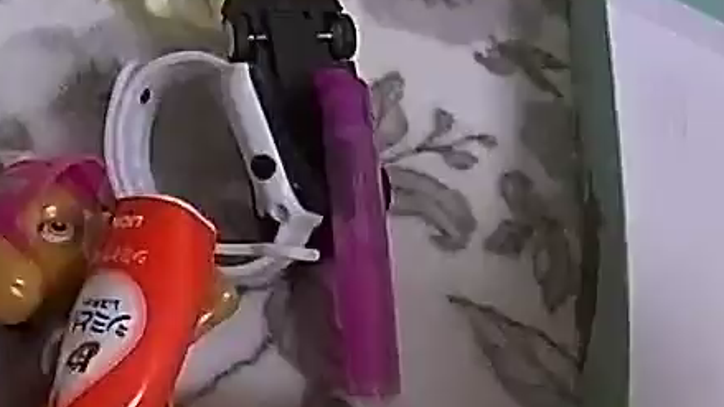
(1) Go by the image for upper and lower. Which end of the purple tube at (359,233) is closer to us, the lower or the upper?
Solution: Lower
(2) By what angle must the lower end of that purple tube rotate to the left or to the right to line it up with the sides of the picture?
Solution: Turn it left by 5 deg
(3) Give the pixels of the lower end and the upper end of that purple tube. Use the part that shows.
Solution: (370,400) and (341,66)
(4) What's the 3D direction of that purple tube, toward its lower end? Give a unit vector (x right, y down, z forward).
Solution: [0.07, 0.97, -0.22]
